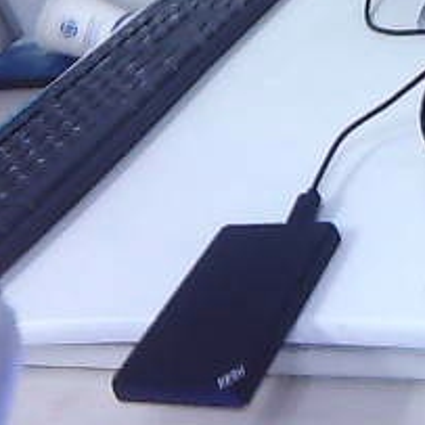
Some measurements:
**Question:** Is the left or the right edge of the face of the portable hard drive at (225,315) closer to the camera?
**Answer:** The right edge

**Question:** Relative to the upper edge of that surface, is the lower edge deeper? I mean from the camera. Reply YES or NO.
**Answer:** NO

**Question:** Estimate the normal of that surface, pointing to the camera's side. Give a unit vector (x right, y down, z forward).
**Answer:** (-0.38, -0.77, -0.51)

